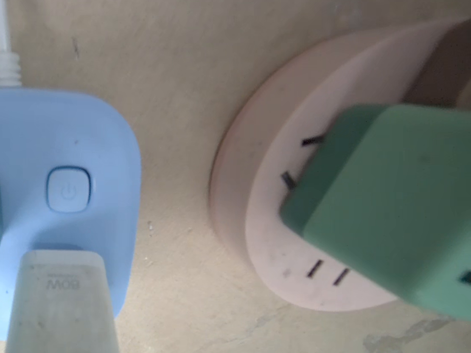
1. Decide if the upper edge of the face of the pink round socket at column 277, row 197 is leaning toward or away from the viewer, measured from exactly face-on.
Toward the viewer.
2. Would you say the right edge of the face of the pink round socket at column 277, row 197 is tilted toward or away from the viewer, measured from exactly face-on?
Away from the viewer.
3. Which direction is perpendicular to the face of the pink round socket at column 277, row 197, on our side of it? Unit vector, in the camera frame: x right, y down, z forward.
x=0.48, y=0.29, z=-0.83
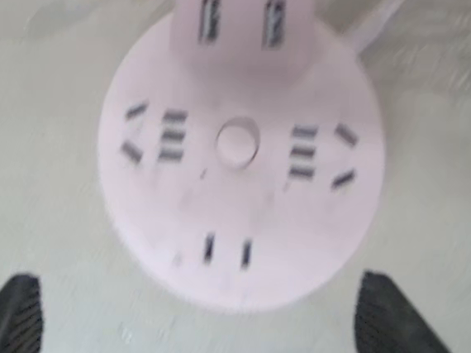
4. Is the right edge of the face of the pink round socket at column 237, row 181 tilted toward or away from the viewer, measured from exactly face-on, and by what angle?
Toward the viewer by 3°.
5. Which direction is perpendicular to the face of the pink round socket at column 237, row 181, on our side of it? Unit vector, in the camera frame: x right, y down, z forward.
x=-0.06, y=0.10, z=-0.99
